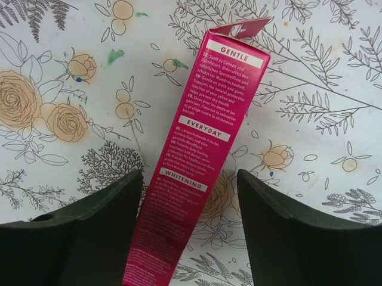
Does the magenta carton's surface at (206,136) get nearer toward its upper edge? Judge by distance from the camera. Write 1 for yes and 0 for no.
1
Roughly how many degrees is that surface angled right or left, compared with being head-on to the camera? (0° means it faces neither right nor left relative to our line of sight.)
left by 4°
